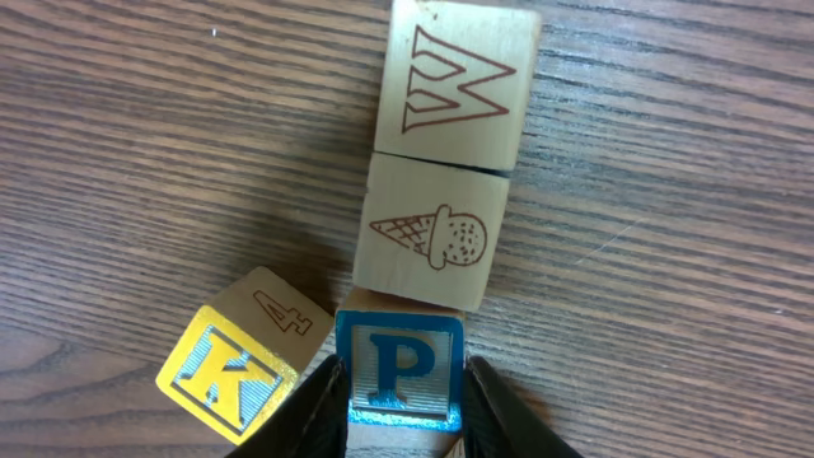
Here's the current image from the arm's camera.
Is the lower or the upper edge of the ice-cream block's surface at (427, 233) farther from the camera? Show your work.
Normal (right, down, forward): [-0.11, 0.21, -0.97]
Result: lower

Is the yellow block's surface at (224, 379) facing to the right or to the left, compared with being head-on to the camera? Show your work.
Normal (right, down, forward): [-0.12, 0.21, -0.97]
Result: left

